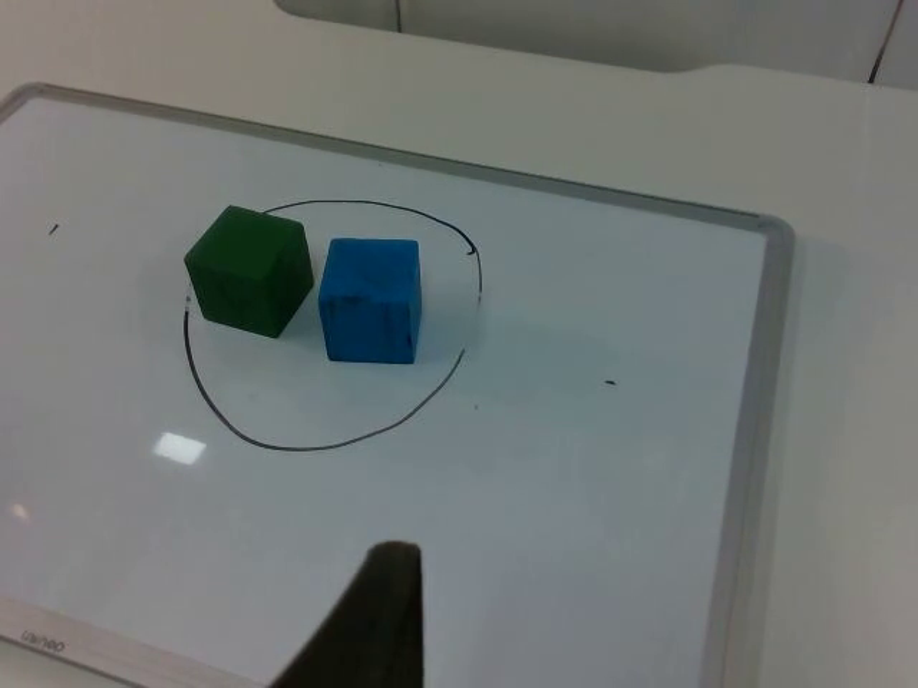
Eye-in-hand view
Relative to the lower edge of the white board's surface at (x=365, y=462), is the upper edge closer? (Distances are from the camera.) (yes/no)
no

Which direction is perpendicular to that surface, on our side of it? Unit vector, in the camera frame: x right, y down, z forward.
[-0.01, -0.68, -0.73]

